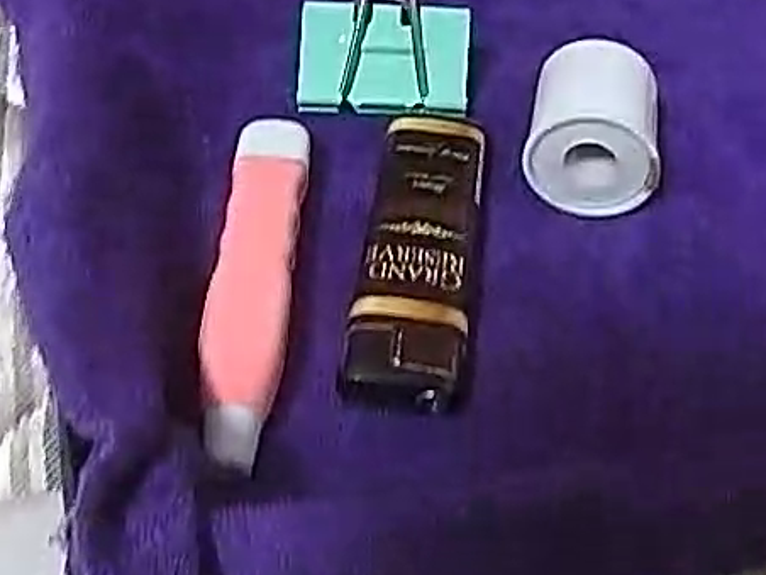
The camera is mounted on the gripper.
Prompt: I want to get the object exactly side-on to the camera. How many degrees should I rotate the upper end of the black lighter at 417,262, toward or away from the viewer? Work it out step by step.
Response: Ends: upper 435,116; lower 400,408
Axis, lower to upper (right, down, forward): (0.11, -0.75, 0.65)
Result: turn it toward the viewer by 43°

